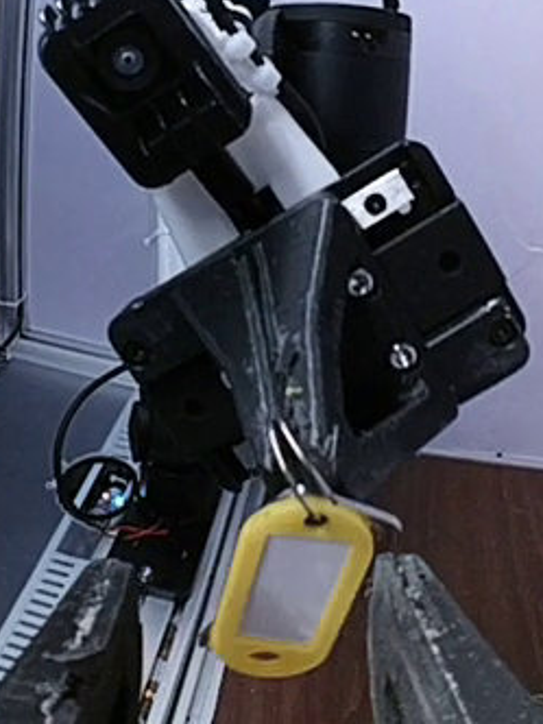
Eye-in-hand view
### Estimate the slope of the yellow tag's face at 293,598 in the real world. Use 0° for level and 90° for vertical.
76°

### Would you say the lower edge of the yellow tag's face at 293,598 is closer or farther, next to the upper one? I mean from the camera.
farther

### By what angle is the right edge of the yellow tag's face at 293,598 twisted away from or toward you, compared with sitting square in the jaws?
toward by 3°

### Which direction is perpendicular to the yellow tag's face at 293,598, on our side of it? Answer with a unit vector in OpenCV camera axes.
[-0.02, 0.31, -0.95]

